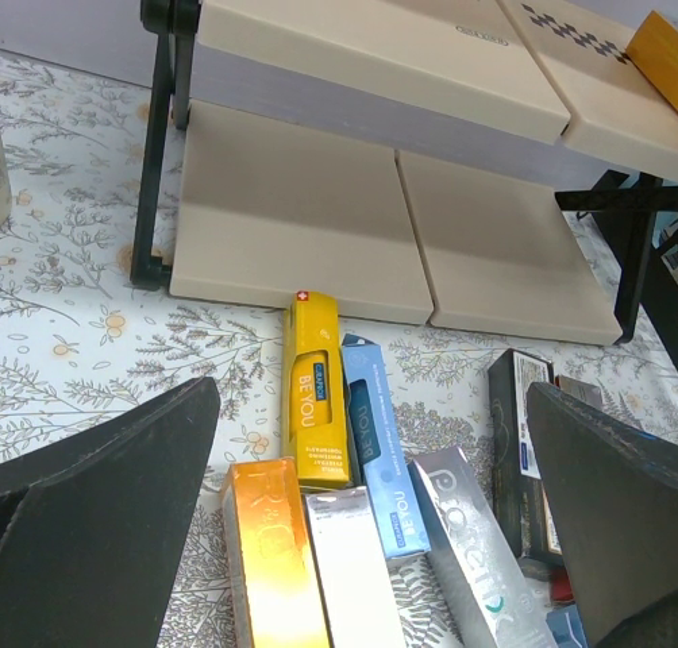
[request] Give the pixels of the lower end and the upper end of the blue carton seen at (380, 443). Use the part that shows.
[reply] (406, 562) and (355, 333)
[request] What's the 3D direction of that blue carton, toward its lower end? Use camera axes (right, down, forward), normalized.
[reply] [0.16, 0.81, -0.56]
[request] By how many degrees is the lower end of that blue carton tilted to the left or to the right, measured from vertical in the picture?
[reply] 13° right
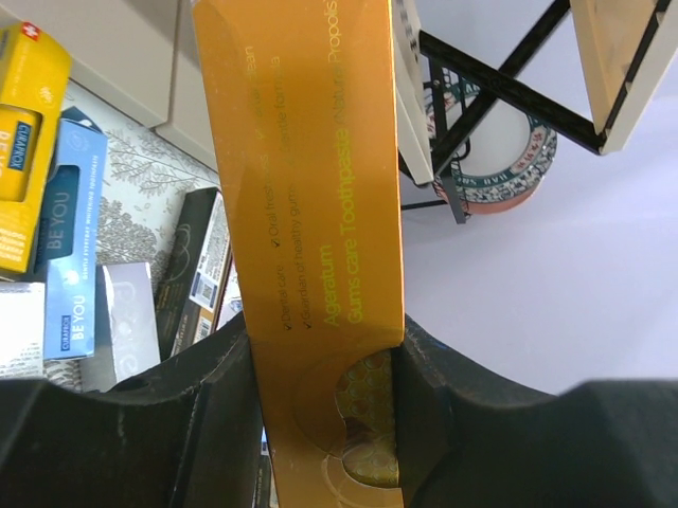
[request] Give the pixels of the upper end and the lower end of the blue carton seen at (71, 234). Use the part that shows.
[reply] (80, 109) and (63, 358)
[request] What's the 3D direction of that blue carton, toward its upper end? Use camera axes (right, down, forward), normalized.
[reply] [-0.05, -0.98, 0.18]
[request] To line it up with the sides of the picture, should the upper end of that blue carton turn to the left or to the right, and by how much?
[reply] turn it 4° left
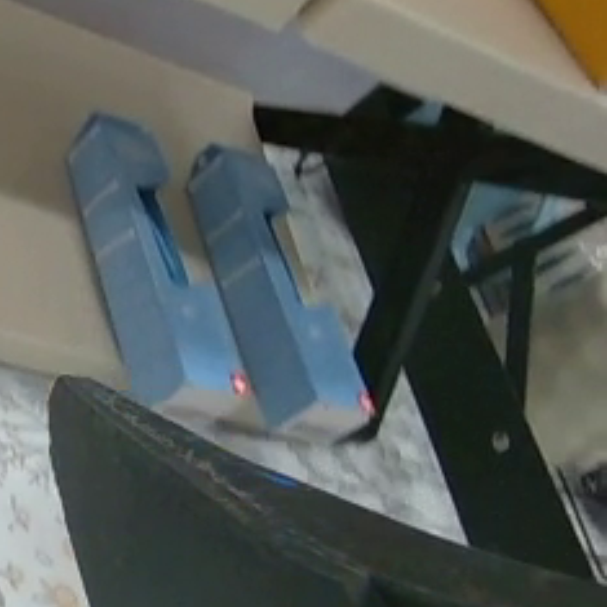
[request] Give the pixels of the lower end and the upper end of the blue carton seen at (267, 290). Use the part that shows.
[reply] (329, 440) and (208, 147)
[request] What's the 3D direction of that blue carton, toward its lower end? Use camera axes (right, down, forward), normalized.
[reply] [0.31, 0.81, -0.50]
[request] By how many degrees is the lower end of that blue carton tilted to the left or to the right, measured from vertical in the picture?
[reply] 23° right
